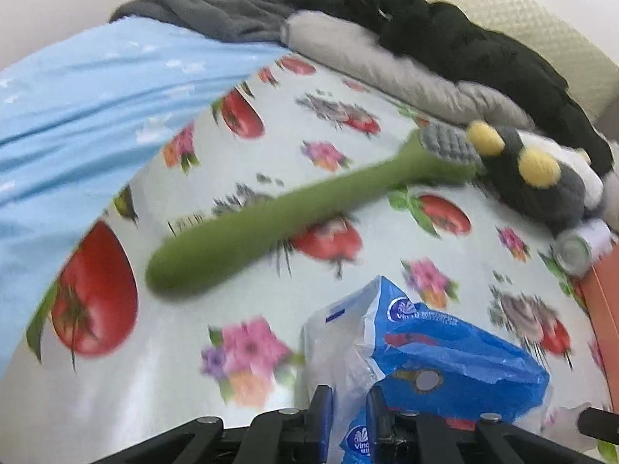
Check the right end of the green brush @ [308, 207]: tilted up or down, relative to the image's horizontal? Up
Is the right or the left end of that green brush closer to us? Left
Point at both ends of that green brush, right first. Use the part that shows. [474, 142] and [149, 287]
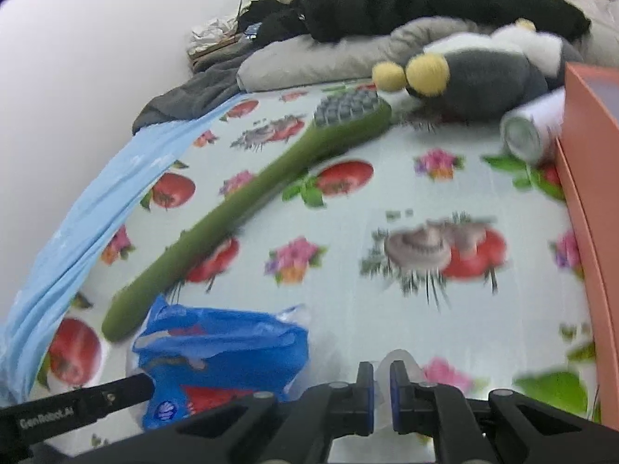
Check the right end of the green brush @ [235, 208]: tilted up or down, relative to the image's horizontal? Up
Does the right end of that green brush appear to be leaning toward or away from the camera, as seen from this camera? Away
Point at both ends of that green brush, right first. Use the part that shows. [387, 101] and [104, 337]
